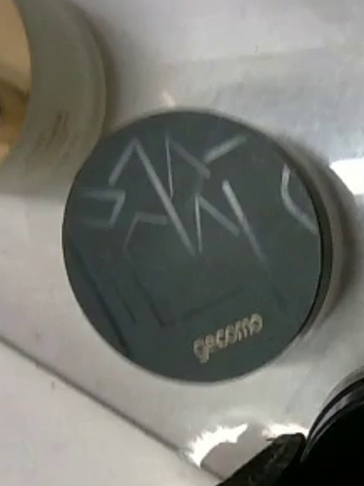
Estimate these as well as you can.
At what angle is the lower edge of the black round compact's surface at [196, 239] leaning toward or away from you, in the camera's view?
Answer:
Away from me by 1 degree.
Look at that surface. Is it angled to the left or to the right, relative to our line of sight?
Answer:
To the left.
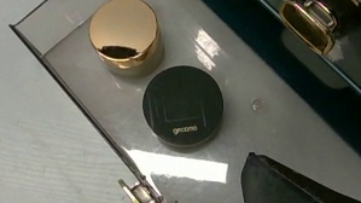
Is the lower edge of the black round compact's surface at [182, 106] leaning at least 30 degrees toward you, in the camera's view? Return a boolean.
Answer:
False
